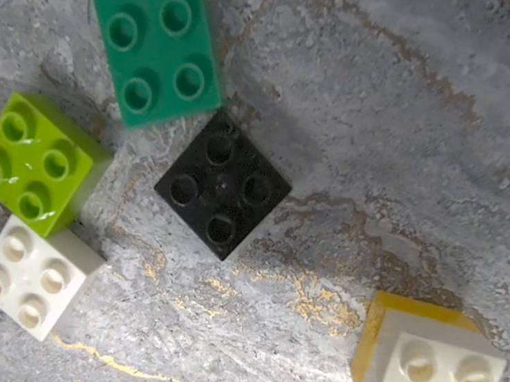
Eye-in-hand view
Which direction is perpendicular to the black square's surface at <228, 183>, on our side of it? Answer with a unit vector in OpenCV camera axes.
[-0.06, 0.06, -1.00]

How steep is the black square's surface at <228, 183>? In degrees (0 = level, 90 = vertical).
2°

